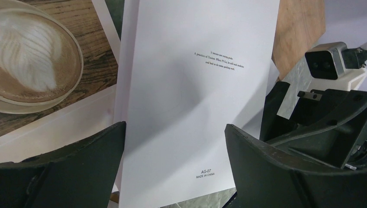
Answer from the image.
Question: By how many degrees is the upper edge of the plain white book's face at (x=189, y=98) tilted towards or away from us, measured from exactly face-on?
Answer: towards us by 11 degrees

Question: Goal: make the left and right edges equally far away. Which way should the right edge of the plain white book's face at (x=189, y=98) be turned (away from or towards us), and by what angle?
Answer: turn it towards us by 37 degrees

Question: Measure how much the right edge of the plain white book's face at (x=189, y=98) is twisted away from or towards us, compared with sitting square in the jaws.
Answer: away from us by 35 degrees

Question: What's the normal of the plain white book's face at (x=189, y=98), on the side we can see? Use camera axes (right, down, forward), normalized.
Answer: x=0.57, y=0.18, z=-0.81

